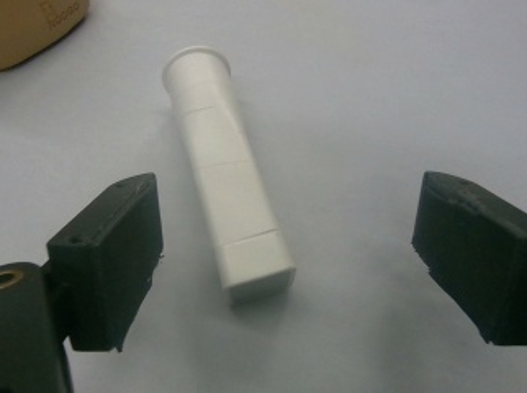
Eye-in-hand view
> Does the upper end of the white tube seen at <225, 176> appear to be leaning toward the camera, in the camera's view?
Nope.
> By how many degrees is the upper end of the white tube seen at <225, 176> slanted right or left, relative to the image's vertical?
18° left.
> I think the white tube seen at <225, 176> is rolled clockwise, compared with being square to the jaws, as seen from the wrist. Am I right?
Nope.
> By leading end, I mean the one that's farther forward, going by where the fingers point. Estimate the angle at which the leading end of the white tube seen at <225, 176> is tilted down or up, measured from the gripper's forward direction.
45° up.
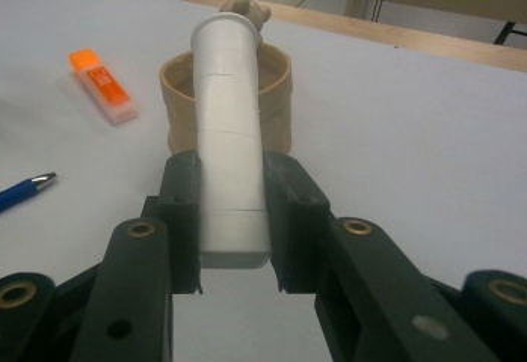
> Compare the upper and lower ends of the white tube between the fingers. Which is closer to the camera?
The lower end.
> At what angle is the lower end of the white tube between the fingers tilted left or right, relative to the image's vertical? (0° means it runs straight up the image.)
4° right.
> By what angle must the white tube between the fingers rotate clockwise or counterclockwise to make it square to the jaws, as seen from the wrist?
Turn it 2° clockwise.
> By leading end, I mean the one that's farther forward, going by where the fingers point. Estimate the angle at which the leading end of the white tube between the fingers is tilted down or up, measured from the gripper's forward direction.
46° up.
